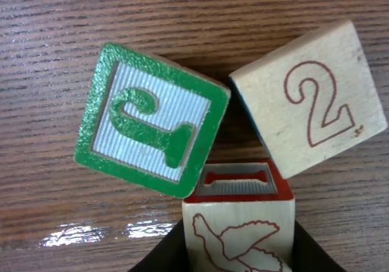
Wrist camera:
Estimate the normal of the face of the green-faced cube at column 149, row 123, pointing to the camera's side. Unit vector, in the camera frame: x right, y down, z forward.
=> x=-0.10, y=0.24, z=-0.97
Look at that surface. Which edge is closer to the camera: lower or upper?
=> upper
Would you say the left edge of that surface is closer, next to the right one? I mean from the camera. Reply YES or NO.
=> NO
